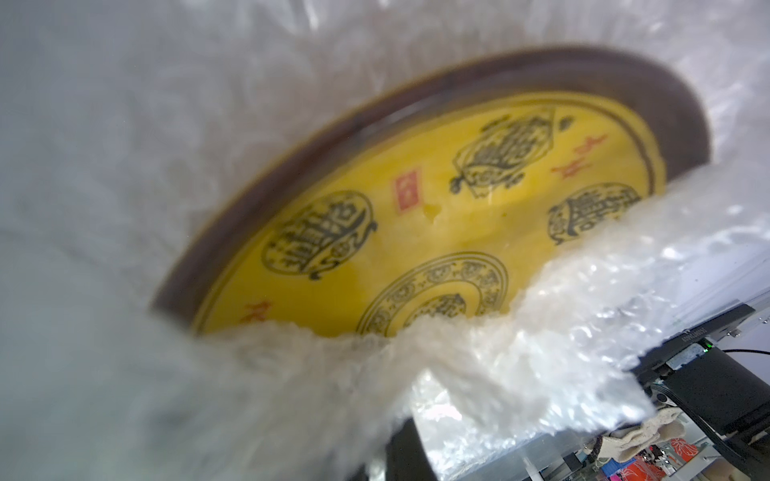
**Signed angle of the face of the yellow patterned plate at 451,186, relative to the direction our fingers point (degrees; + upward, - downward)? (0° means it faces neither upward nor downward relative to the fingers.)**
-14

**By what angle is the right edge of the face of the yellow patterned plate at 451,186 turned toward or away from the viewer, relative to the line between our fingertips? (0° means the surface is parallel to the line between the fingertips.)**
14 degrees away

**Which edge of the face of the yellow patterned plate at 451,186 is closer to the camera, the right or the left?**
left

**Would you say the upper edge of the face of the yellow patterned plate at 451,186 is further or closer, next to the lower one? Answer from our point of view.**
closer

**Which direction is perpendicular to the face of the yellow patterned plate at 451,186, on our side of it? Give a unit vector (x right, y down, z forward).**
x=0.25, y=0.65, z=-0.72

